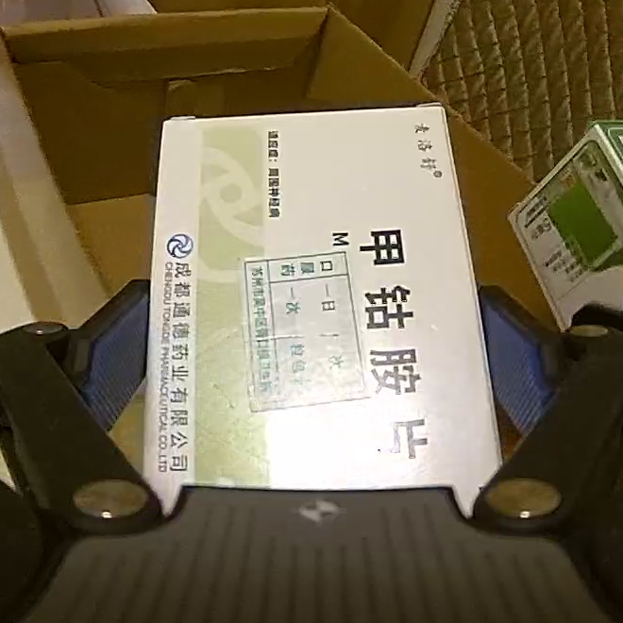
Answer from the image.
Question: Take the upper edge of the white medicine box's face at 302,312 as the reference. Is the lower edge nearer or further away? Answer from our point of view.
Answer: Nearer.

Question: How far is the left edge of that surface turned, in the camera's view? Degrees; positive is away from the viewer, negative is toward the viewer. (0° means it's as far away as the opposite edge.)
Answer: 0

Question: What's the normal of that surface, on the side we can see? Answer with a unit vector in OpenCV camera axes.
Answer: [0.01, -0.34, -0.94]

